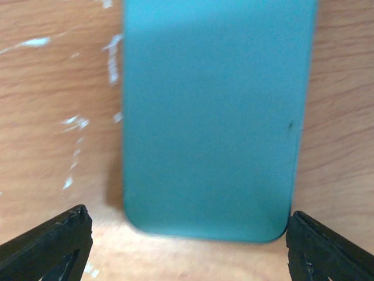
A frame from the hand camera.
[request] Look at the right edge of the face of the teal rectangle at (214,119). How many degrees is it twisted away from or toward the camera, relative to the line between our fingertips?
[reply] toward by 4°
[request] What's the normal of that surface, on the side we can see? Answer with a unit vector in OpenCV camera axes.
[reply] (-0.09, 0.12, -0.99)
